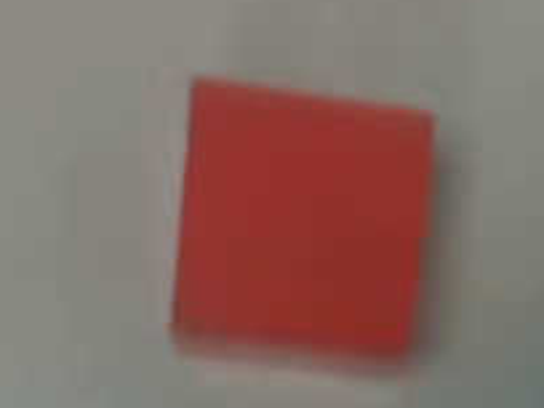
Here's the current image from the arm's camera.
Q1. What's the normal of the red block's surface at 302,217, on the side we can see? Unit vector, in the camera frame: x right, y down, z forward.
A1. [0.03, -0.20, -0.98]

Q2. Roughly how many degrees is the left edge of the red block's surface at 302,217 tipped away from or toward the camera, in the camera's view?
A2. Toward by 3 degrees

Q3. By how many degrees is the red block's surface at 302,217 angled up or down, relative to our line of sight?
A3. Up by 11 degrees

